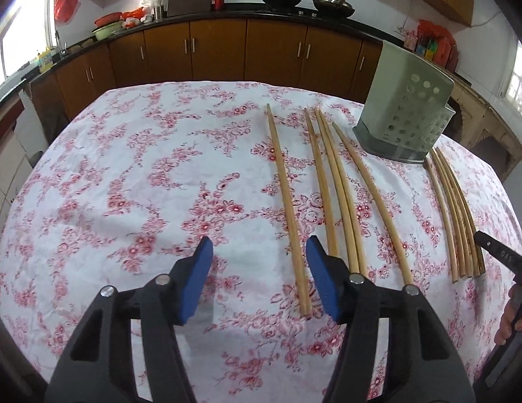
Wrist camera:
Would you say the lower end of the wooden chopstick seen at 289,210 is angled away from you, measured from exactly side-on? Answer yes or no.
No
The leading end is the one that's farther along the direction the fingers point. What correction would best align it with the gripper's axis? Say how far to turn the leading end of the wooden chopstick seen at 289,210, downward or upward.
Turn it down by 37 degrees
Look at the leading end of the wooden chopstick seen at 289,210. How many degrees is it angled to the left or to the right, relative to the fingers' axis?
Left by 5 degrees
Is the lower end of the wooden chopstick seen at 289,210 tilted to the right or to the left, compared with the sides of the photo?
Right
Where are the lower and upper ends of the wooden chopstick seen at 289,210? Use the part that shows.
306,316 and 267,104
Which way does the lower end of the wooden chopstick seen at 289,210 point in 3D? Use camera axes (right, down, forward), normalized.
[0.08, 0.82, -0.57]
